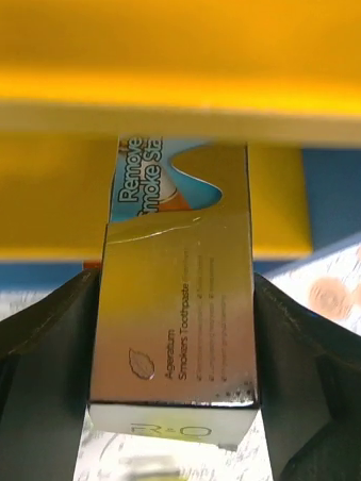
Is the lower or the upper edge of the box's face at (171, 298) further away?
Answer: Upper
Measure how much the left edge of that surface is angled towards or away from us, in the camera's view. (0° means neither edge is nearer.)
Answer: Away by 2°
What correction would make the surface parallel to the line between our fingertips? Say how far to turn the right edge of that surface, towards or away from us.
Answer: Turn it away from us by 1°
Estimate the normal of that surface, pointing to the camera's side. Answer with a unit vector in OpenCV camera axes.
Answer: (-0.02, -0.47, -0.88)
